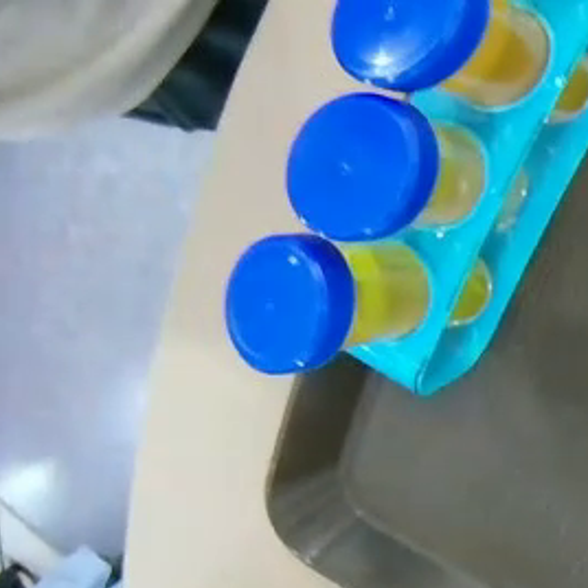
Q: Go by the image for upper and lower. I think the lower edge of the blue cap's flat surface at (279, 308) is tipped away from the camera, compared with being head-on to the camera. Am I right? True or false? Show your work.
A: Normal (right, down, forward): x=-0.56, y=0.13, z=-0.82
Result: True.
